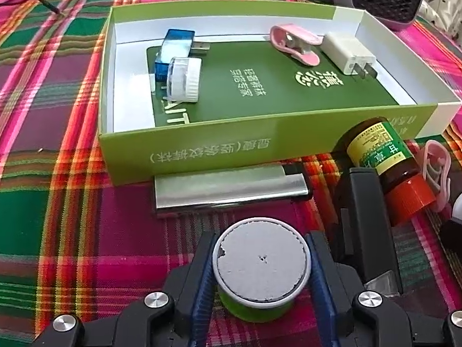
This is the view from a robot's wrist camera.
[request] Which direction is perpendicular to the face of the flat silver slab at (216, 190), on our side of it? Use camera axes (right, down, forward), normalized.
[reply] [0.11, -0.55, -0.83]
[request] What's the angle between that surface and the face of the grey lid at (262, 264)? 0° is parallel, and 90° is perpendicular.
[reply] 8°
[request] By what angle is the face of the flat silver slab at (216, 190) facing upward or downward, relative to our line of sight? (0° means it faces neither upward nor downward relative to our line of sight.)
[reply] 30° up
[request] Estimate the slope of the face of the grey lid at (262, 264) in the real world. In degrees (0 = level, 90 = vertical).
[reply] 6°
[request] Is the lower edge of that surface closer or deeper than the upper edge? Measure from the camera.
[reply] closer
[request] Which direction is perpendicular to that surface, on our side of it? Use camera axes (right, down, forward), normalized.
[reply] [-0.01, -0.60, -0.80]
